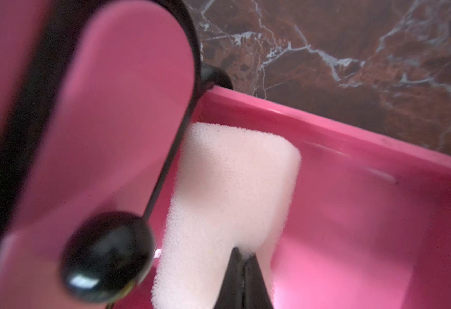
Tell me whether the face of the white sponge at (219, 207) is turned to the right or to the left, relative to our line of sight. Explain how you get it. Normal (right, down, forward): x=-0.39, y=-0.15, z=-0.91
Result: left
